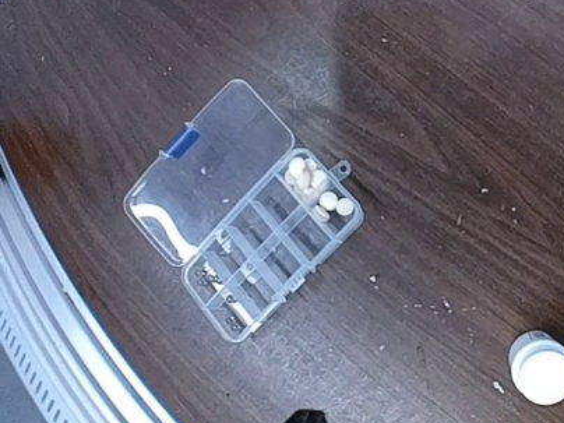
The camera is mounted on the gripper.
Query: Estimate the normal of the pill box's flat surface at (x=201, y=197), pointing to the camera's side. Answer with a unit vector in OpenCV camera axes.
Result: (-0.42, -0.18, -0.89)
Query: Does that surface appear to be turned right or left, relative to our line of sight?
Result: left
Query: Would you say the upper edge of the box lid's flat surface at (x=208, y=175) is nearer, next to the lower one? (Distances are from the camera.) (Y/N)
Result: N
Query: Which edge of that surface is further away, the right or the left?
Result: left
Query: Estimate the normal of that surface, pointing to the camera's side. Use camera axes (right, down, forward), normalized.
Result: (-0.37, -0.15, -0.92)
